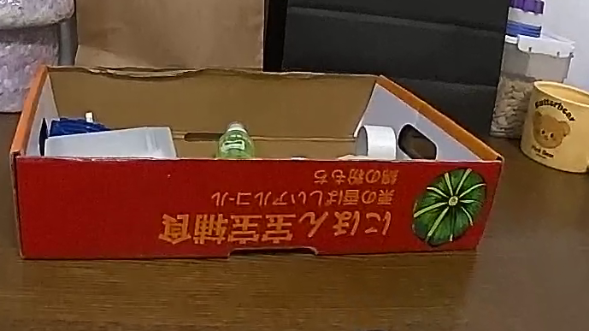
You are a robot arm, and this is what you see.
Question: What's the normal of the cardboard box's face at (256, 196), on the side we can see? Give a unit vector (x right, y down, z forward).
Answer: (0.28, 0.43, -0.86)

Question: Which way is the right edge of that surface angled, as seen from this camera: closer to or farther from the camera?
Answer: farther

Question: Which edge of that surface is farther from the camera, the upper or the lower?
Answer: the lower edge

